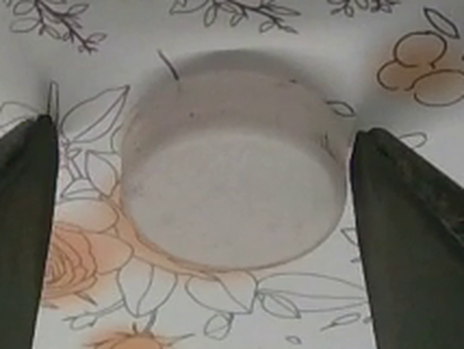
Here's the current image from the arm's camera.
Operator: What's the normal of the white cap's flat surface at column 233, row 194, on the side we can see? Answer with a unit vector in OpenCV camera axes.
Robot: (0.04, 0.70, -0.71)
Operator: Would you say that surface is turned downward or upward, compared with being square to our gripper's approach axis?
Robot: up
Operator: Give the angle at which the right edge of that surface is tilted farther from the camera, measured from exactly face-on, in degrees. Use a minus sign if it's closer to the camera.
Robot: 3
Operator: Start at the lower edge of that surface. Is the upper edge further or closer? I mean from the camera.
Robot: closer
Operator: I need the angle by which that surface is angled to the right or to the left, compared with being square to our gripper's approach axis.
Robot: right by 1 degree
